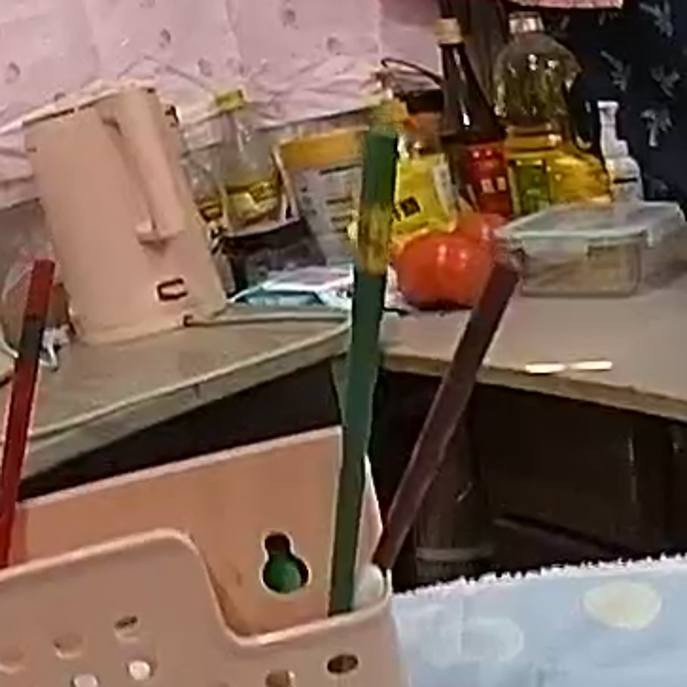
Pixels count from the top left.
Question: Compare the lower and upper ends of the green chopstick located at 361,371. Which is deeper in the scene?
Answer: Lower

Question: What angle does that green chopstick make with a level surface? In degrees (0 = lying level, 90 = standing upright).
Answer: 72°

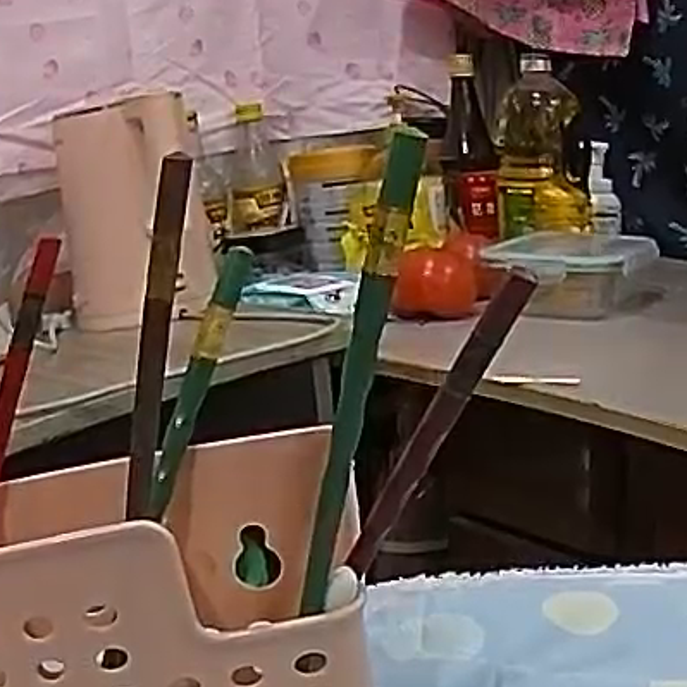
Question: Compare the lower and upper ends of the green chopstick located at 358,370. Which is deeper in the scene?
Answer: Lower

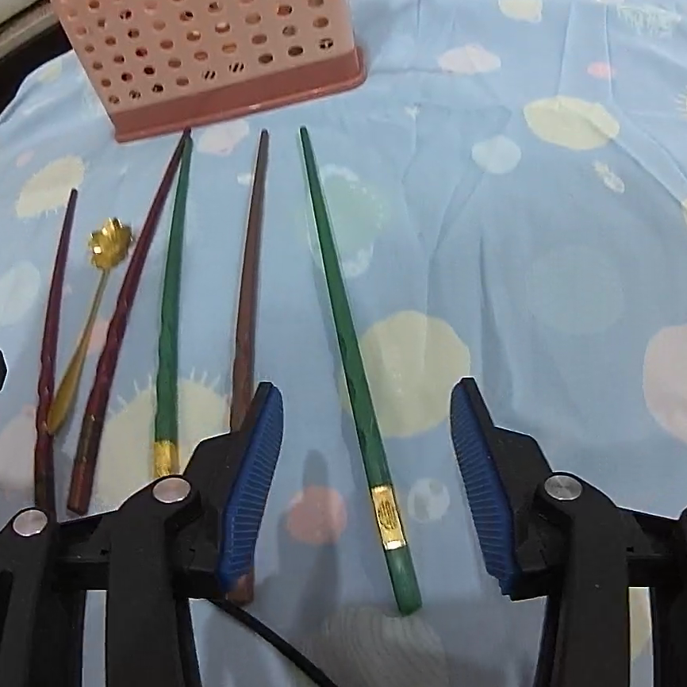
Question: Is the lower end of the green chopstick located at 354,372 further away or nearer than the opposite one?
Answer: Nearer

